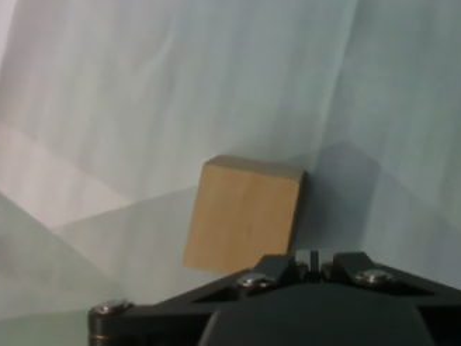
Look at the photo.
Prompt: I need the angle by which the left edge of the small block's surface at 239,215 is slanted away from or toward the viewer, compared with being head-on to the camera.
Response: 5° away

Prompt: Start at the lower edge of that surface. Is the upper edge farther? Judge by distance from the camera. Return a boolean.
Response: false

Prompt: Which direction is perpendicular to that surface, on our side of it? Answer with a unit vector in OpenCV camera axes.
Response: x=-0.10, y=0.15, z=-0.98

